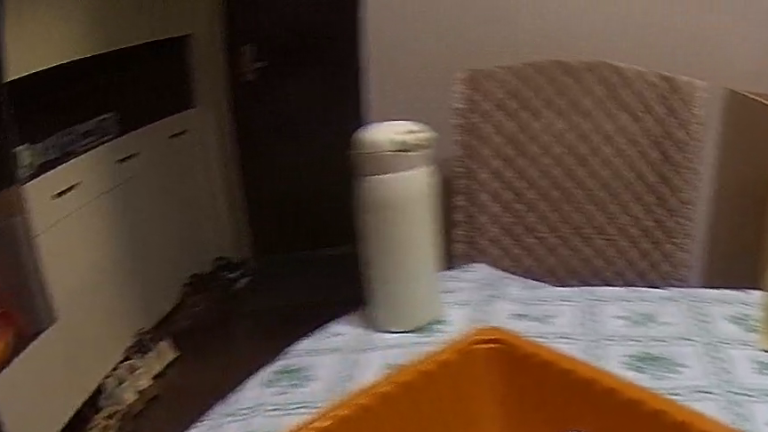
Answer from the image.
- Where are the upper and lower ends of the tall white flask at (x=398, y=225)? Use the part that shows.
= (x=396, y=120) and (x=406, y=331)
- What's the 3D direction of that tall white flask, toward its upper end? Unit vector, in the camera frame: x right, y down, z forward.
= x=-0.09, y=-0.97, z=-0.24
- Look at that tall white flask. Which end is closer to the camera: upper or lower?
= Upper.
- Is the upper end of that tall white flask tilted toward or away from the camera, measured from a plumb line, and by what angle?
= 1° away.
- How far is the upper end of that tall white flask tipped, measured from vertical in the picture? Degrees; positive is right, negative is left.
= -3
